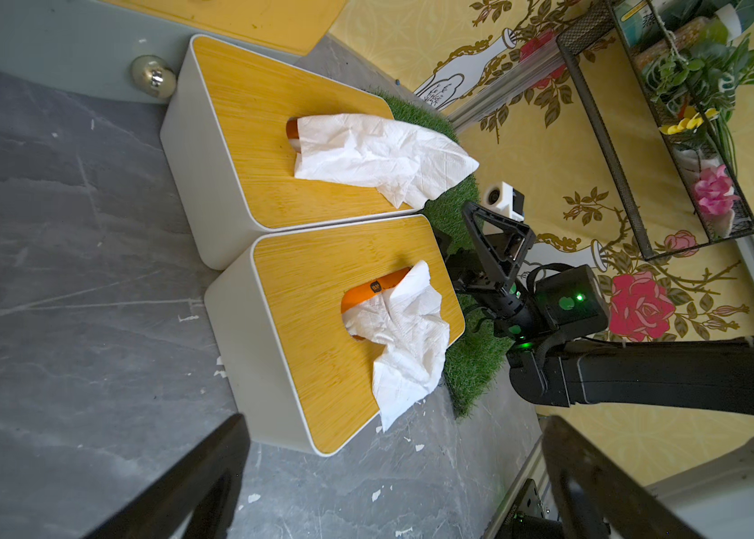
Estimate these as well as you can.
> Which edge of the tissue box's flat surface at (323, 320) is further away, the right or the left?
Right
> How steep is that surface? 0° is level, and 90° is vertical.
2 degrees
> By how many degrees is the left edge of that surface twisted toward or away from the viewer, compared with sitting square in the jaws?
Toward by 46 degrees
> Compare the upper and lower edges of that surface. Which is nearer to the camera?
Lower
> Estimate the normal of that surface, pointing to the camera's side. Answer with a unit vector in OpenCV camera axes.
(0.69, -0.27, -0.68)
